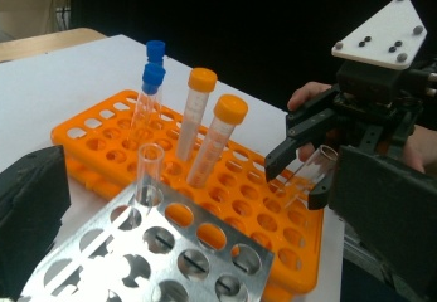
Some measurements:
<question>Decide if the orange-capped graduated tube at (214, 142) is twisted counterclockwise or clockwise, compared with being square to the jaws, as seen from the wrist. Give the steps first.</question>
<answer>Ends: lower (192, 186); upper (237, 97)
Axis, upper to lower (right, down, forward): x=-0.35, y=0.67, z=0.66
Fingers: x=-0.17, y=-0.30, z=0.94
Result: Clockwise.</answer>
